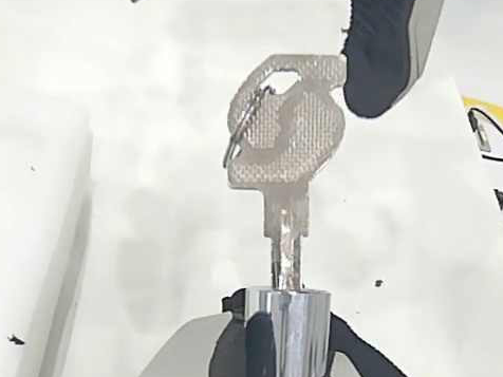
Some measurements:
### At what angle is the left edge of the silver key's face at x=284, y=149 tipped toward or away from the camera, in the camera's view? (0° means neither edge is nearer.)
away by 5°

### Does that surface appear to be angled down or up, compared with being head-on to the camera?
up

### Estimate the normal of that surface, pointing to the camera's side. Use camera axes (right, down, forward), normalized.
x=-0.15, y=-0.13, z=-0.98

